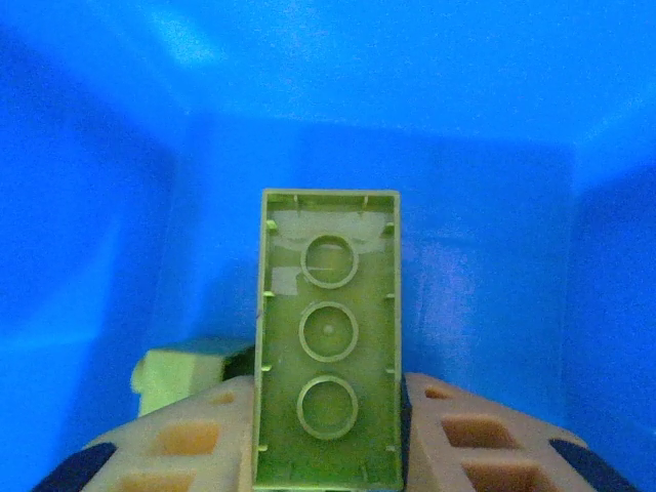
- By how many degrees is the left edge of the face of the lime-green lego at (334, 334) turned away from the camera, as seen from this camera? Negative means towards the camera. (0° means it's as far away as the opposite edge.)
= 0
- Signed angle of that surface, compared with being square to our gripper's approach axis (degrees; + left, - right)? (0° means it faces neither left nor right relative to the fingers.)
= 1
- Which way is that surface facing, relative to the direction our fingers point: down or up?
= up
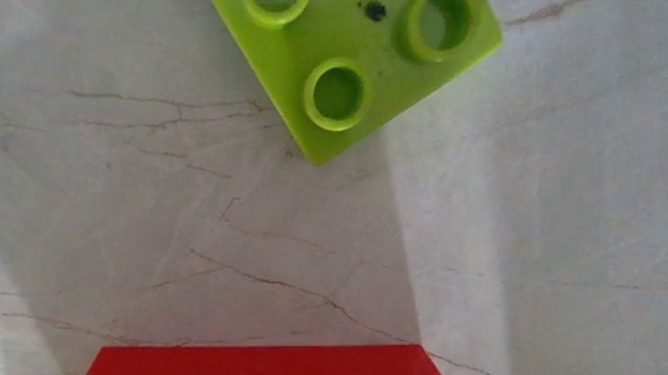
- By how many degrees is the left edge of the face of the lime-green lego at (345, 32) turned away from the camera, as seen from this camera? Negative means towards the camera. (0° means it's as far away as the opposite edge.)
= -8
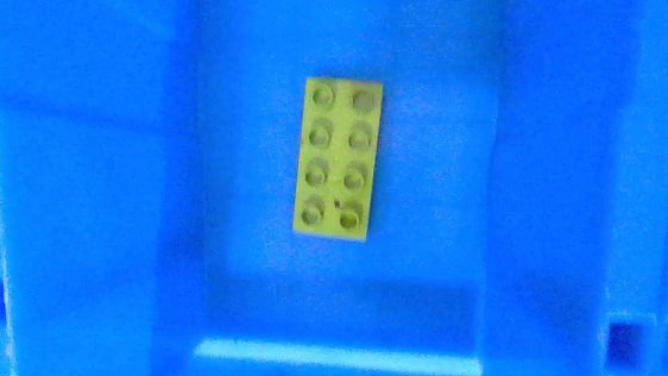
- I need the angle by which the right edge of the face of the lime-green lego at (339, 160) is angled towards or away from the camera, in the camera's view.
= 2° towards
